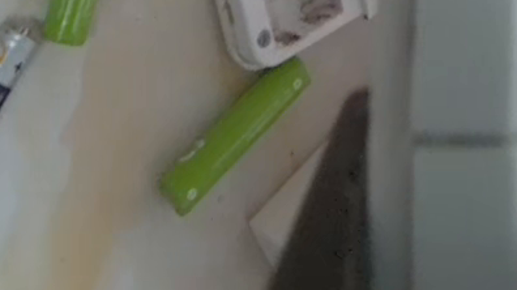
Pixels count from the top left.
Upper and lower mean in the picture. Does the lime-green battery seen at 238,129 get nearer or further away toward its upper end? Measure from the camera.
further away

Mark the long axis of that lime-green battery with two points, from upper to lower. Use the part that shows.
303,63 and 168,201

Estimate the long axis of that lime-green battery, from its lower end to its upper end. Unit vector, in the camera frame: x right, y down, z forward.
[0.73, -0.65, 0.20]

